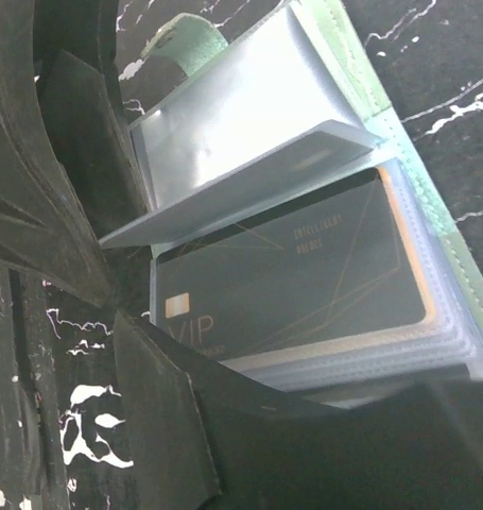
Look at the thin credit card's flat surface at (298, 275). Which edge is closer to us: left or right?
right
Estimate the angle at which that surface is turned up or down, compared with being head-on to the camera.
up by 10°
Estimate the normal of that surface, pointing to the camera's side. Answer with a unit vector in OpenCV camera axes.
[-0.48, -0.20, -0.86]
